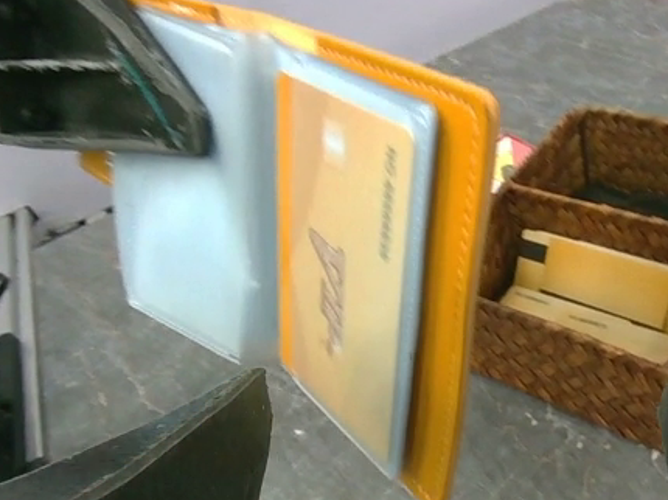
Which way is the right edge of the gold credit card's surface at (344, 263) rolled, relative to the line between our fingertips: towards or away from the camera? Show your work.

Normal (right, down, forward): [-0.85, 0.19, -0.49]
Line between the fingertips: [0.98, -0.01, -0.20]
Result: Towards.

